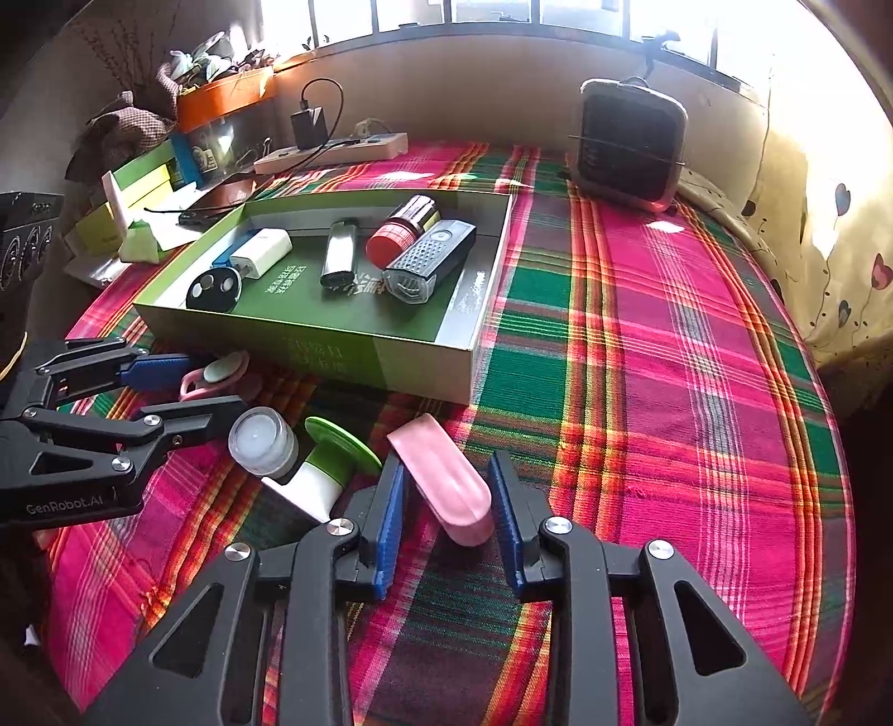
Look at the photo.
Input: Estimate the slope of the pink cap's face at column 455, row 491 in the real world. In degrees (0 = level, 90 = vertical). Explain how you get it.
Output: Normal (right, down, forward): [-0.06, -0.68, -0.73]
Up: [-0.04, -0.65, -0.76]
Result: 3°.
